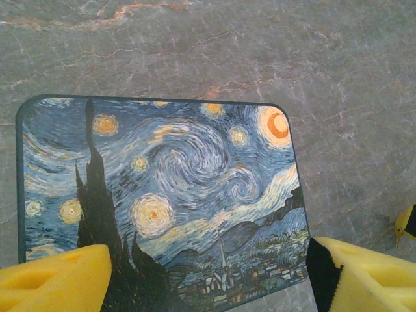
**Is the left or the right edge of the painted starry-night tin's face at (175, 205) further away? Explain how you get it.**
Normal (right, down, forward): [0.43, -0.18, -0.88]
Result: right

